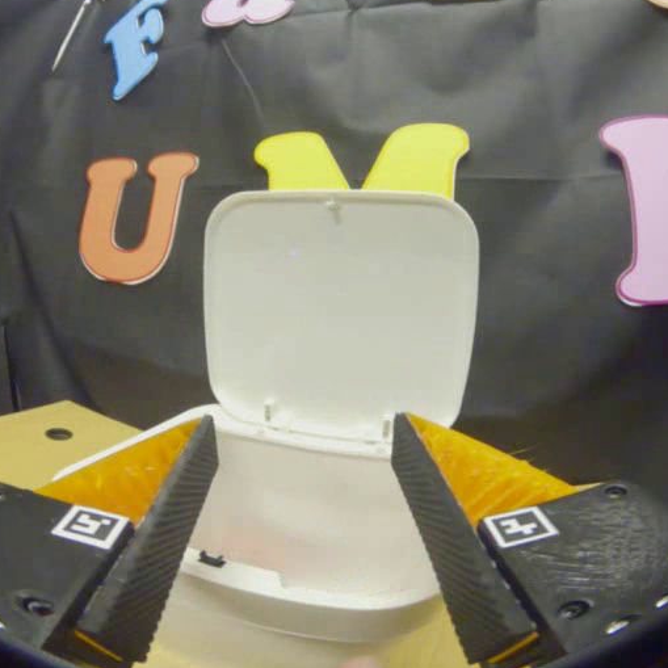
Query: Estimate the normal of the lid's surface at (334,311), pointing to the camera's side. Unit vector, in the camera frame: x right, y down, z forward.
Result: (-0.24, 0.26, -0.94)
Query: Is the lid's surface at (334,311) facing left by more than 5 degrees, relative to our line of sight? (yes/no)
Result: yes
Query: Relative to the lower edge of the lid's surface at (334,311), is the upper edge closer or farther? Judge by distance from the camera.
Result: closer
